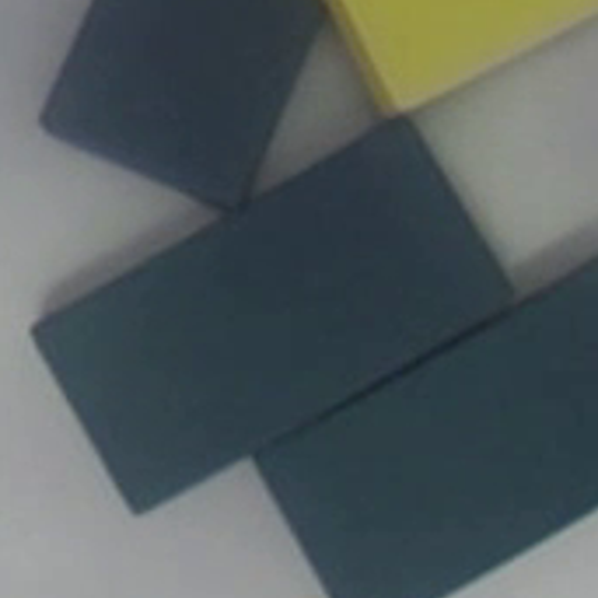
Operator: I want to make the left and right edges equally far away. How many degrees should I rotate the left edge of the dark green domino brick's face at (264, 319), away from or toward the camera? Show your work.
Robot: Normal (right, down, forward): (0.05, -0.03, -1.00)
Result: Turn it 2 deg away from the camera.
